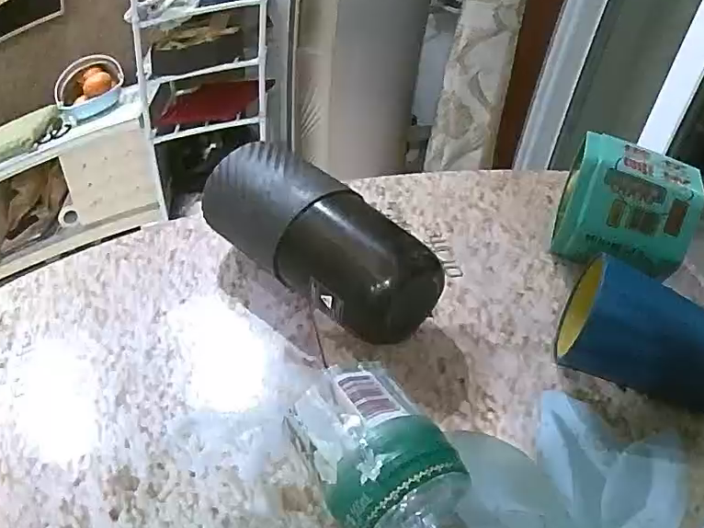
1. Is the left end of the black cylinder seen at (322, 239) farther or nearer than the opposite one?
farther
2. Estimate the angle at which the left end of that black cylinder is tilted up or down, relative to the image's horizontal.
34° up
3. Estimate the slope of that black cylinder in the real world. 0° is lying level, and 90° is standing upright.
6°
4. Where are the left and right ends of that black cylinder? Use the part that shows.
(214, 169) and (427, 316)
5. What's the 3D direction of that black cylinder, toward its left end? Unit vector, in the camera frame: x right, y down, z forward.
[-0.70, -0.53, 0.48]
